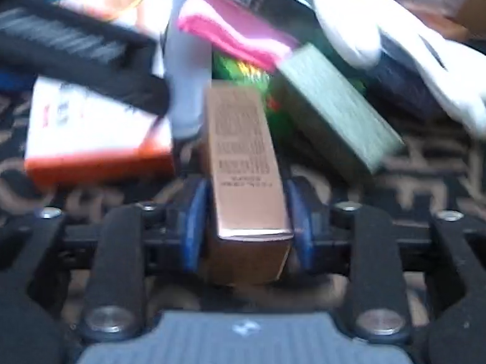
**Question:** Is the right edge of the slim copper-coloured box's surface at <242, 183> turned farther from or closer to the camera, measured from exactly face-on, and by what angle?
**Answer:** Farther by 2°.

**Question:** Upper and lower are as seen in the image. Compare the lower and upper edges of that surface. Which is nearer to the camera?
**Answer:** Lower.

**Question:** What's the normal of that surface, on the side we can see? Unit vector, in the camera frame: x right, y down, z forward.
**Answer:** x=0.03, y=-0.73, z=-0.68

